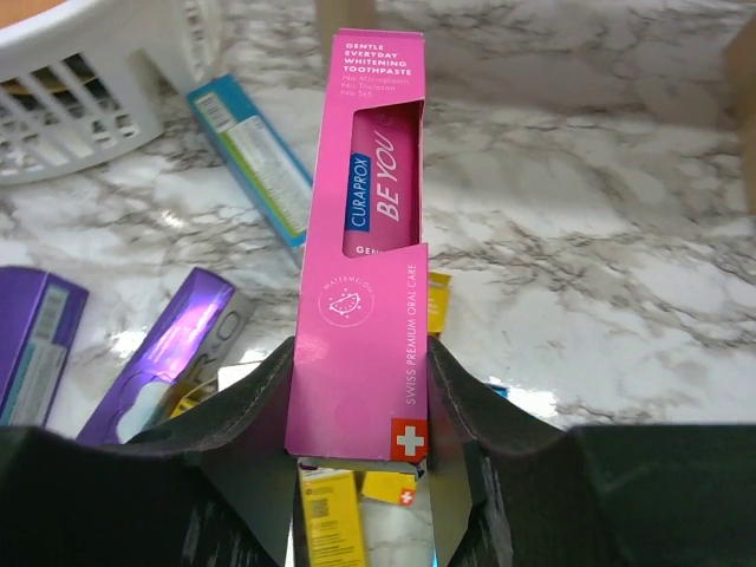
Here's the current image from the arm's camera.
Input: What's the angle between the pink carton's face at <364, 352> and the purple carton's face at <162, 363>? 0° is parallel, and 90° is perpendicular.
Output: 5 deg
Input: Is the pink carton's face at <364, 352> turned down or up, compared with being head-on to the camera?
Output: Up
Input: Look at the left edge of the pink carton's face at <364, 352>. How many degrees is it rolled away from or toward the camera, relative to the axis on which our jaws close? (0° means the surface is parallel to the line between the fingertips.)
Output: 0 deg
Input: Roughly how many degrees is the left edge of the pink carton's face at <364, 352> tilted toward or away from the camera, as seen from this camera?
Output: 2 deg away from the camera
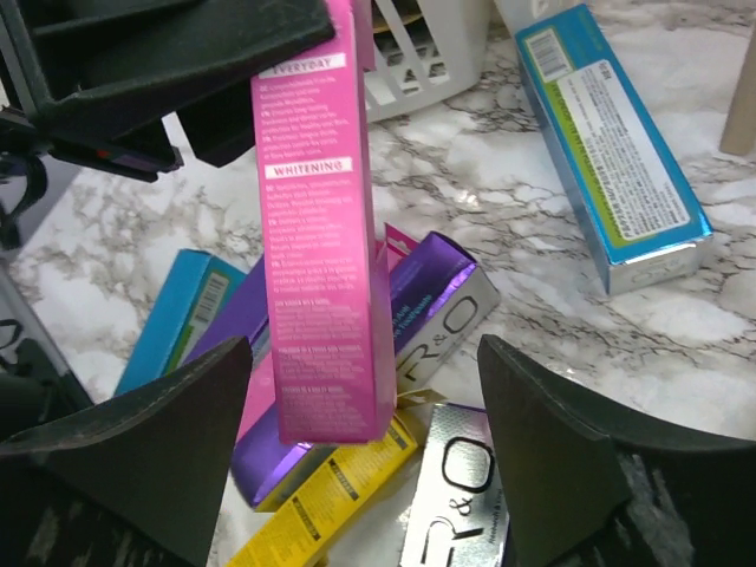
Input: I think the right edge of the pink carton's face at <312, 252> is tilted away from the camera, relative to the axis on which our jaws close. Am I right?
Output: No
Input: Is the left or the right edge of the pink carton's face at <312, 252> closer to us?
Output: The right edge
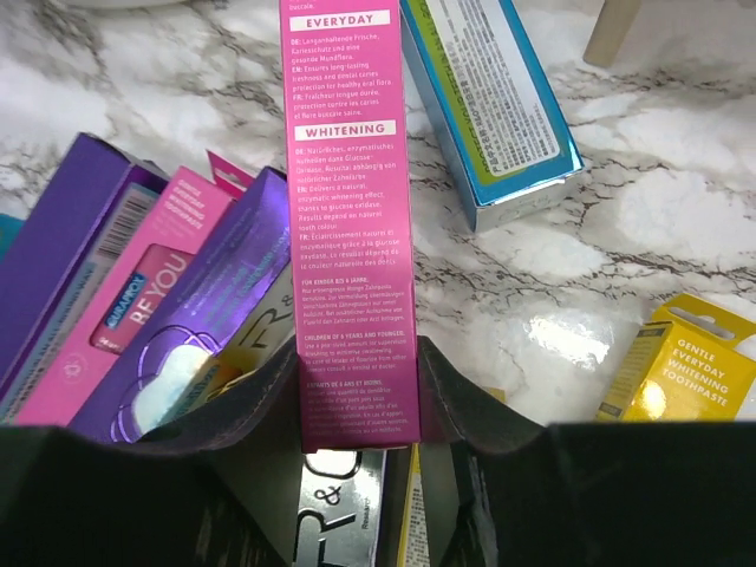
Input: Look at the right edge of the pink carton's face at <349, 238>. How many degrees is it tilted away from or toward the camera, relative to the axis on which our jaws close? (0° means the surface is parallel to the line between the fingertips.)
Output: 2 deg toward the camera
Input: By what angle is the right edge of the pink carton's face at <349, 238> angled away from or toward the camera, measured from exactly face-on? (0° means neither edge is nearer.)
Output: 6 deg toward the camera
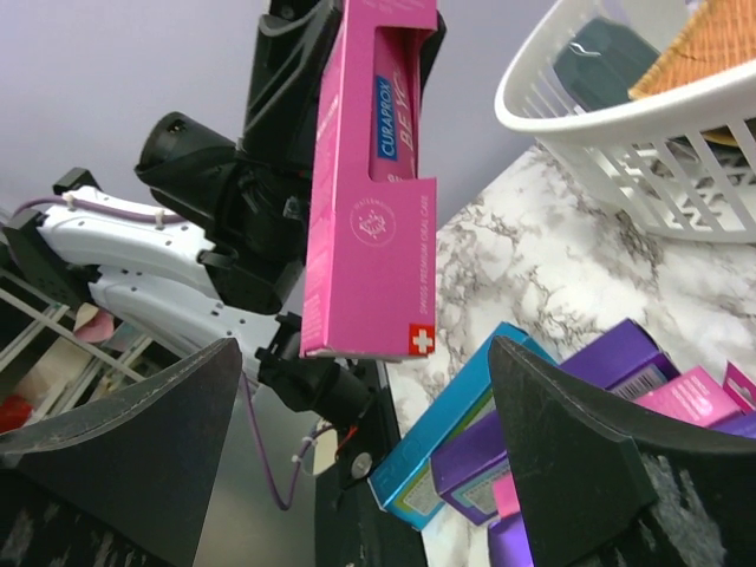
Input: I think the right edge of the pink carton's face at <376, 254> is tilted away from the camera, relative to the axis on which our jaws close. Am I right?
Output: Yes
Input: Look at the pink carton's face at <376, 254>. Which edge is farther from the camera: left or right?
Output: The right edge
